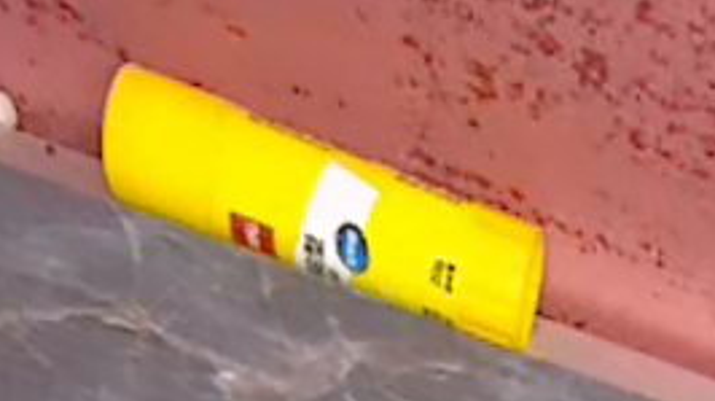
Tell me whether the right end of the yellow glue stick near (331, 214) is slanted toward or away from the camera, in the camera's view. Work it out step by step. Ends: right (539, 294); left (104, 127)
Axis, left to right (right, down, forward): [0.94, 0.23, -0.23]
Result: Toward.
